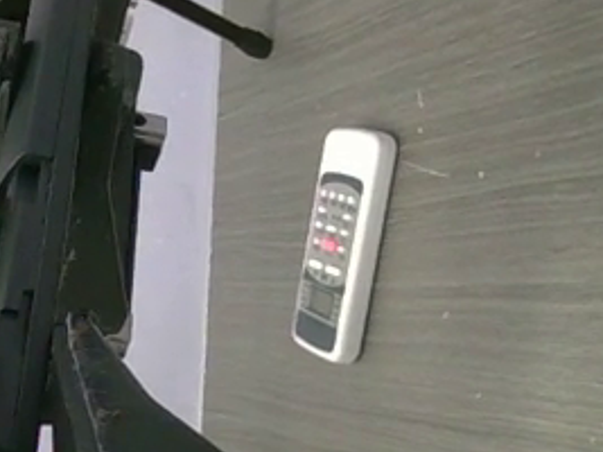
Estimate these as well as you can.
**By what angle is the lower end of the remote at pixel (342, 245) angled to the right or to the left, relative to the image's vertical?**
9° to the left

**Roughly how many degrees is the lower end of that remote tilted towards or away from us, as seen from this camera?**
5° away from us

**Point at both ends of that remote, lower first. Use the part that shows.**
(323, 360) and (361, 129)

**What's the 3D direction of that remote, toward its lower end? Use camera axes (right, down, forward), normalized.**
x=-0.15, y=0.99, z=0.07

